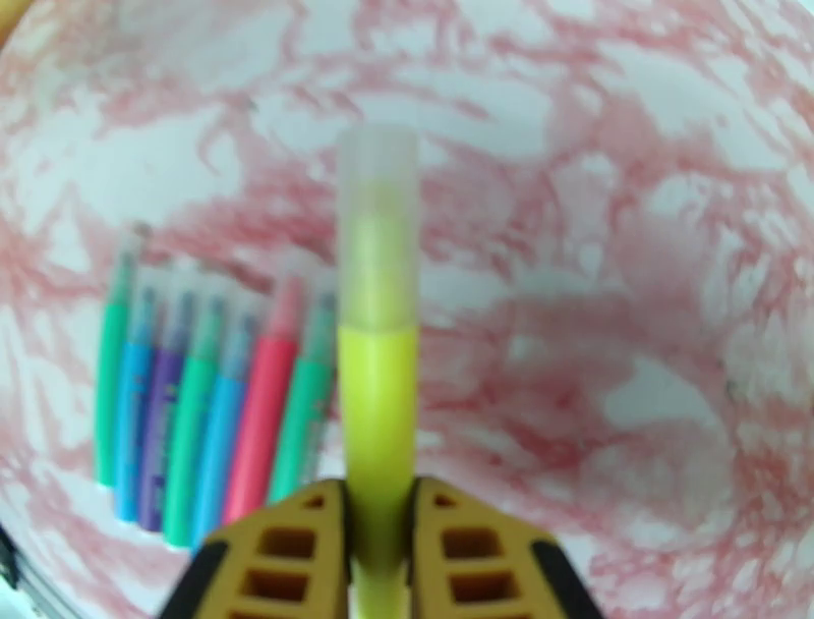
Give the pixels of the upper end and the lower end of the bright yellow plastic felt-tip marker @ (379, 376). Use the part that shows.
(381, 125) and (377, 618)
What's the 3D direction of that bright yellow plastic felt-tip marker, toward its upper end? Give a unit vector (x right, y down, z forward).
[0.02, -0.99, -0.16]
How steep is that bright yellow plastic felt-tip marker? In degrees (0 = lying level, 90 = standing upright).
14 degrees
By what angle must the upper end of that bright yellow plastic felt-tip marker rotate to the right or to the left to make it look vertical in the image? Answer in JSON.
{"turn": "none", "degrees": 0}
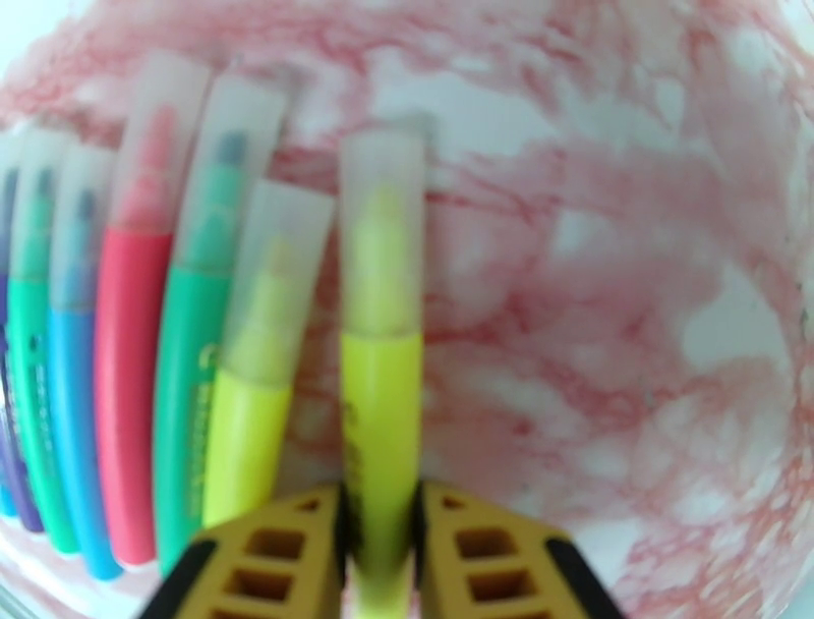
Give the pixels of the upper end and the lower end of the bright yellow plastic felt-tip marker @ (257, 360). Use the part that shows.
(295, 187) and (234, 532)
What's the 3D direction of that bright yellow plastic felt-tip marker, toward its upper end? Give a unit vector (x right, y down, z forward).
[0.23, -0.97, -0.06]
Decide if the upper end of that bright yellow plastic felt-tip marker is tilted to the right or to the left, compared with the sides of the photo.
right
